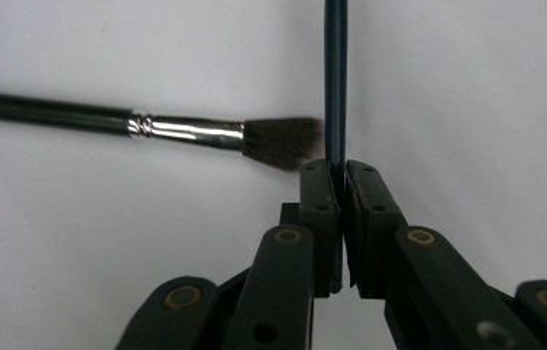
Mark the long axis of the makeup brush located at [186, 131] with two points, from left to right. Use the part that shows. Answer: [0, 104] and [319, 150]
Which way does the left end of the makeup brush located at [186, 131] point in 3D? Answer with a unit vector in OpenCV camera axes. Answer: [-0.98, -0.15, 0.13]
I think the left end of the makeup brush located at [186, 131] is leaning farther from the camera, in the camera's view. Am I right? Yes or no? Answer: yes
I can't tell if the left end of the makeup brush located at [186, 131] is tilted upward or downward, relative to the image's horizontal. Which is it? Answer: upward
